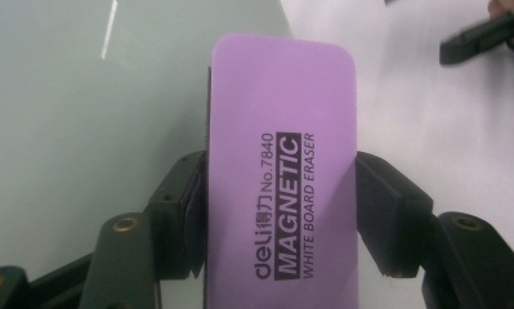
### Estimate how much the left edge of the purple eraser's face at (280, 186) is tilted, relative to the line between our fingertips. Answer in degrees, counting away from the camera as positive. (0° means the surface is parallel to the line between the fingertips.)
-12

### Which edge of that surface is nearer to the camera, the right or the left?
left

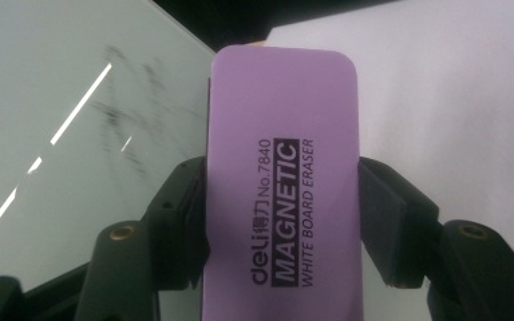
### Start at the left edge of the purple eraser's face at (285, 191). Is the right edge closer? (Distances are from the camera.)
no

